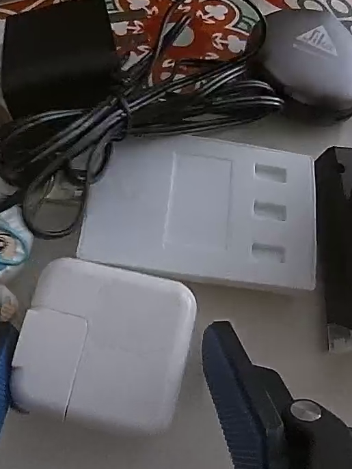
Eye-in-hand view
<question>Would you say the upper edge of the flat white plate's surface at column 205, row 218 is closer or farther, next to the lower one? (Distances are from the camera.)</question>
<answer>farther</answer>
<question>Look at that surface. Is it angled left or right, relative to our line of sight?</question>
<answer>right</answer>
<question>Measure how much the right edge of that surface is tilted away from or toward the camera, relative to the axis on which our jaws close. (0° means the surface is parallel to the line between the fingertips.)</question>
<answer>toward the camera by 3°</answer>
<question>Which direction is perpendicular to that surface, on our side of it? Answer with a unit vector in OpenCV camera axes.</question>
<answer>x=0.11, y=-0.32, z=-0.94</answer>
